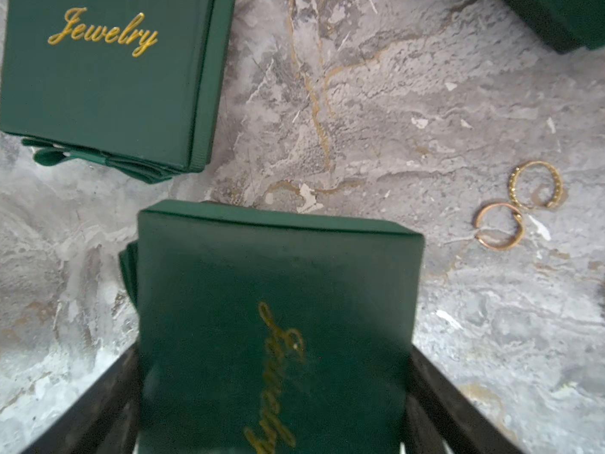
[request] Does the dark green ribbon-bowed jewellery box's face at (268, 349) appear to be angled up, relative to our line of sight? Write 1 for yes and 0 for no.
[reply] 0
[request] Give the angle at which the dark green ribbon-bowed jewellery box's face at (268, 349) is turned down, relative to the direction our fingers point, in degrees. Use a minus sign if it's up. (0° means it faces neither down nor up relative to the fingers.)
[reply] -28
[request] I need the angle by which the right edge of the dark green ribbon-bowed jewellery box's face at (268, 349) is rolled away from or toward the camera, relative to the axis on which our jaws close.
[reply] 0°.
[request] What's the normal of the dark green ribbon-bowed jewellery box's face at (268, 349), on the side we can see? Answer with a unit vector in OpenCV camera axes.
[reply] [0.10, 0.09, -0.99]
